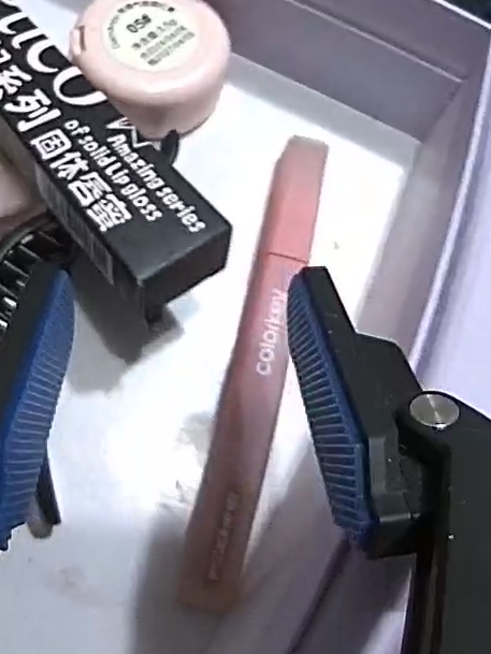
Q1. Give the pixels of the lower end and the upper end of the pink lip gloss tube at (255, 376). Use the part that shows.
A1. (196, 609) and (303, 137)

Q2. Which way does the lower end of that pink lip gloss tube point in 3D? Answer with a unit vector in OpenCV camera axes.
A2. x=-0.20, y=0.93, z=-0.31

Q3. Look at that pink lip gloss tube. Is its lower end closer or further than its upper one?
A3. closer

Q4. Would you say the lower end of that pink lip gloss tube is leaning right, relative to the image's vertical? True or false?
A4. false

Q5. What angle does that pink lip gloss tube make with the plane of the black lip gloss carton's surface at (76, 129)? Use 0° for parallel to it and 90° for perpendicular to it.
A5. 10 degrees

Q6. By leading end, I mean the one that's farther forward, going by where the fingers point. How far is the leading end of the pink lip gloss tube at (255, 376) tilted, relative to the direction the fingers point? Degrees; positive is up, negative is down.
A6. 39

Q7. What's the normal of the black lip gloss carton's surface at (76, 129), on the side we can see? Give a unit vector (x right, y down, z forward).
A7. x=0.14, y=-0.45, z=-0.88

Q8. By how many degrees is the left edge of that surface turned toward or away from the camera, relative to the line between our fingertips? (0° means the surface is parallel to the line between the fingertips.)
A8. 3 degrees toward the camera

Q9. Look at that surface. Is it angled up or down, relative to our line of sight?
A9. up

